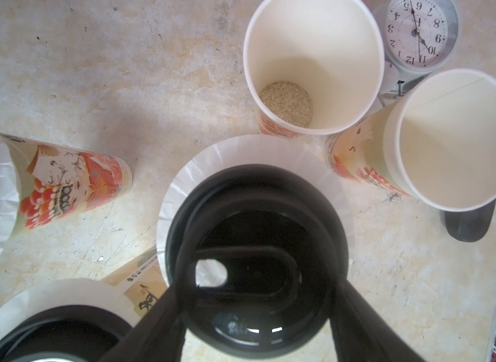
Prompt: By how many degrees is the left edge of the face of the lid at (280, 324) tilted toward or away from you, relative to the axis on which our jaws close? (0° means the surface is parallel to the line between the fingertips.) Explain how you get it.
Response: Normal (right, down, forward): [-0.01, 0.04, -1.00]
Line between the fingertips: [1.00, 0.01, -0.05]
Result: 2° toward me

